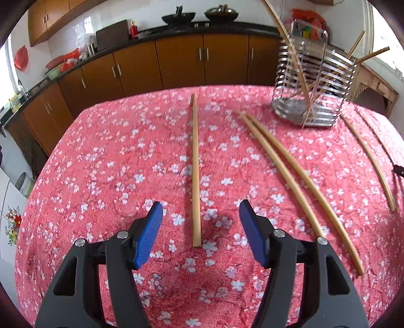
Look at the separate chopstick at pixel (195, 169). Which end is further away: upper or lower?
Upper
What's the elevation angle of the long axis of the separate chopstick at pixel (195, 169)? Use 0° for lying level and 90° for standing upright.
1°
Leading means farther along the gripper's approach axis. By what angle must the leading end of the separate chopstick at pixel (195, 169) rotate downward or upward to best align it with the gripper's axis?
Turn it down by 34°
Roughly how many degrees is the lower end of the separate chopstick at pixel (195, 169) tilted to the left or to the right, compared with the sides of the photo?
Right by 1°
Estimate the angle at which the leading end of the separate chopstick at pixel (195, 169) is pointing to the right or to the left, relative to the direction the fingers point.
Left by 2°
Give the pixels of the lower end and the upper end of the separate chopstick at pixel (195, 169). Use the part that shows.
(197, 246) and (195, 92)
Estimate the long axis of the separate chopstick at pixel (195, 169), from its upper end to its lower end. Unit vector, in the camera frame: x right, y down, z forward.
x=0.04, y=0.76, z=-0.65
